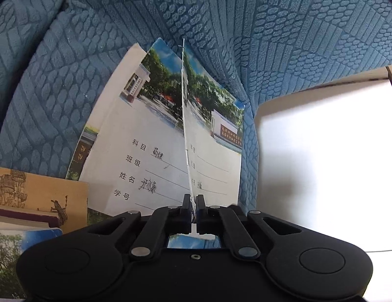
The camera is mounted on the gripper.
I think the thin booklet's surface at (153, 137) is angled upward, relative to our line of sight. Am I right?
Yep.

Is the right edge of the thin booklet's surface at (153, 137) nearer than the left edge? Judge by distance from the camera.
Nope.

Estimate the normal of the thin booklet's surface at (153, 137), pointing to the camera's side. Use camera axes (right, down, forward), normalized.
[0.71, -0.09, -0.70]

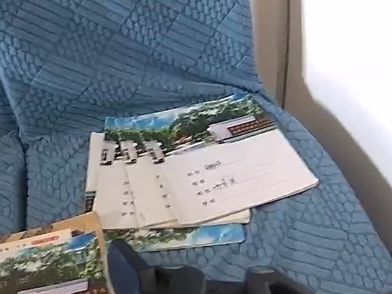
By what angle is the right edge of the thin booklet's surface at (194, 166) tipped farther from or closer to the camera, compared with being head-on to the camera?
Closer by 4 deg.

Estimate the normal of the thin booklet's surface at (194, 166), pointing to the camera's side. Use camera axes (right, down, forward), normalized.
[-0.05, -0.75, -0.66]

